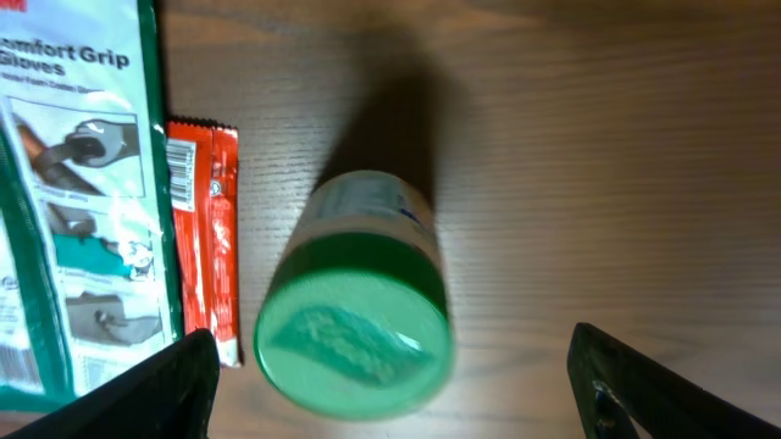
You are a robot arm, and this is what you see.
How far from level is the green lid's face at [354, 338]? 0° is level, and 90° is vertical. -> 8°.
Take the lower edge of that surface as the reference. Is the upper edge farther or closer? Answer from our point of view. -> Closer.
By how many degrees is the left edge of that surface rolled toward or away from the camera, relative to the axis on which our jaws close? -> 2° away from the camera.
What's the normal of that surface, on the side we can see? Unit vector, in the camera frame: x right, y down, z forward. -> (-0.03, 0.33, -0.94)
